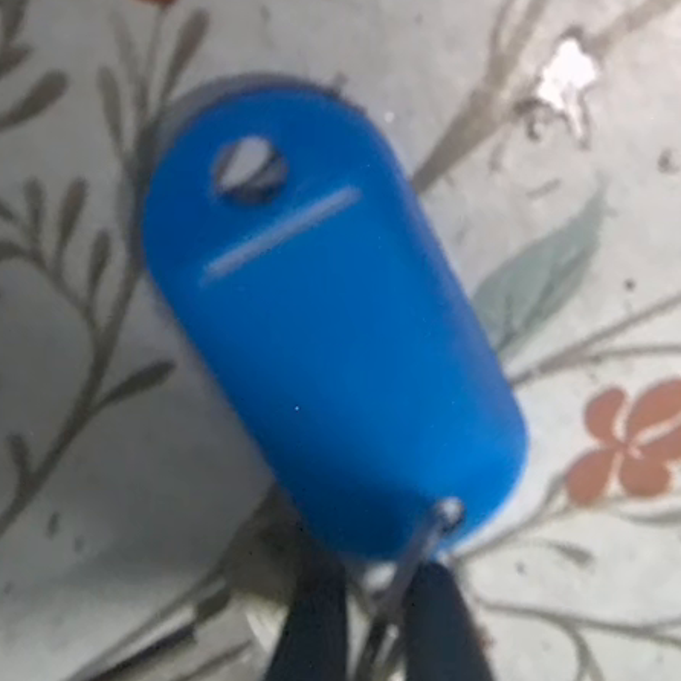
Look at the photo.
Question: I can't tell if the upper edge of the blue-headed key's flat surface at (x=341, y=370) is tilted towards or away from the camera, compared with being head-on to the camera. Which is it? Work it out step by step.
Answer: Normal (right, down, forward): x=0.09, y=0.54, z=-0.84
Result: Towards the camera.

